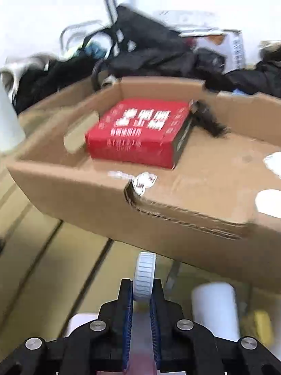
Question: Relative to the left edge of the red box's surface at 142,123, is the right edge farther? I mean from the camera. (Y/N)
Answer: N

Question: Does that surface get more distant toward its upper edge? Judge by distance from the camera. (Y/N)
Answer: Y

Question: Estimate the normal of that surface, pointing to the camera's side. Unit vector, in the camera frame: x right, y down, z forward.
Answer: (-0.12, -0.71, -0.69)

